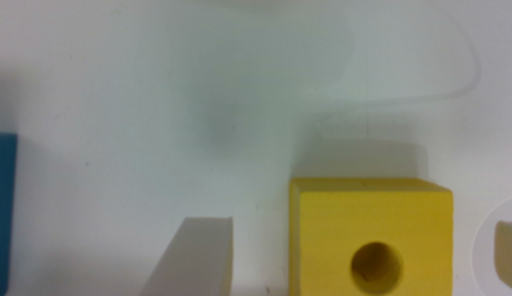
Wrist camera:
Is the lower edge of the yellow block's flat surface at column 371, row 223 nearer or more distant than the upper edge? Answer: more distant
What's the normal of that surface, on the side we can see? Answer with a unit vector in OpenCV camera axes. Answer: [0.04, 0.10, -0.99]
